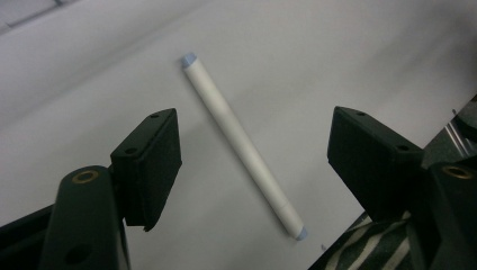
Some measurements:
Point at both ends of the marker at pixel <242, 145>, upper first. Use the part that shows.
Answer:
<185, 55> and <302, 239>
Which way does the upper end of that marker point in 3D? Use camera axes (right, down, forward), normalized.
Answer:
(-0.53, -0.85, -0.03)
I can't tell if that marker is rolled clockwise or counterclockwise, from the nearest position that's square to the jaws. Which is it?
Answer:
CCW.
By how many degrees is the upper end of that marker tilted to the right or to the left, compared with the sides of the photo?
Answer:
Left by 32°.
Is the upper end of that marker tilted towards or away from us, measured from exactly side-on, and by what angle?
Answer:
Towards by 5°.
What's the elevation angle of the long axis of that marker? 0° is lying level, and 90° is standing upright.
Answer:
1°.
